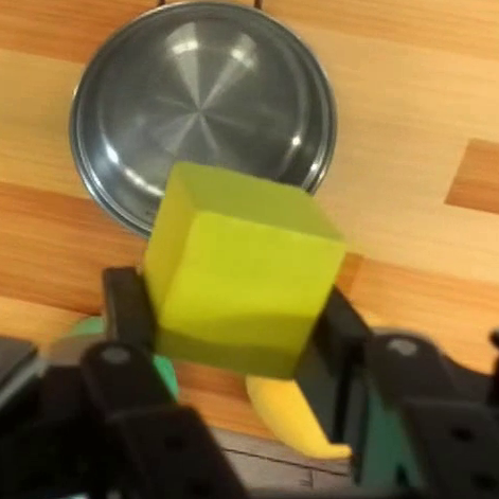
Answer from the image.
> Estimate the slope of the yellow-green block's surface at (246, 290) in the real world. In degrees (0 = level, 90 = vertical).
5 degrees
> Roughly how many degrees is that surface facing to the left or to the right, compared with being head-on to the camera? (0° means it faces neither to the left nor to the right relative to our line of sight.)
6 degrees to the right
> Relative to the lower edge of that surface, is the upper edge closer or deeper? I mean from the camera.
Closer
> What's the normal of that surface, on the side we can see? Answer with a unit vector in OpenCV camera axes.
x=0.10, y=0.41, z=-0.91
